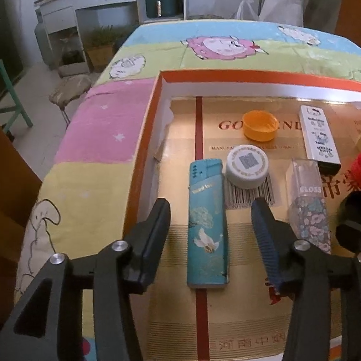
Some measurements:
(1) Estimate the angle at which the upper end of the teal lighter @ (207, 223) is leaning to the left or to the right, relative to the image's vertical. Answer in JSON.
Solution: {"direction": "left", "degrees": 1}
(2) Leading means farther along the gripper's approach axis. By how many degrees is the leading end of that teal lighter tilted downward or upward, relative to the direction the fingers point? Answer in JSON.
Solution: {"direction": "up", "degrees": 37}
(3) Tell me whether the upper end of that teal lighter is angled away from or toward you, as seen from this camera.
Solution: Away
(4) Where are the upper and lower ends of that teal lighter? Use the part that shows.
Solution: (207, 158) and (209, 288)
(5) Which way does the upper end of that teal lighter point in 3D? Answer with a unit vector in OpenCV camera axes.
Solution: x=0.06, y=-0.88, z=0.48
